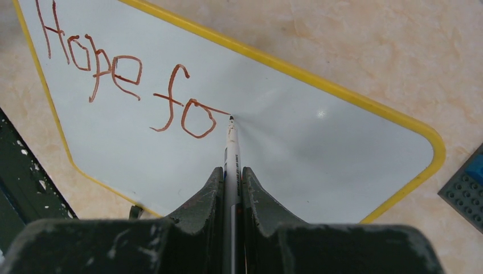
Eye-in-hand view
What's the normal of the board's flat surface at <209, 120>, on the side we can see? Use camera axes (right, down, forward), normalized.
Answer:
x=-0.35, y=0.58, z=-0.73
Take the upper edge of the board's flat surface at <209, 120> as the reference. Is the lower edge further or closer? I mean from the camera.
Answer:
further
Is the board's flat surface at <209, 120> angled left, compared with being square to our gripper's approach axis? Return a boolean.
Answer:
true
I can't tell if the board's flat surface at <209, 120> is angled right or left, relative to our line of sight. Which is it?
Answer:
left
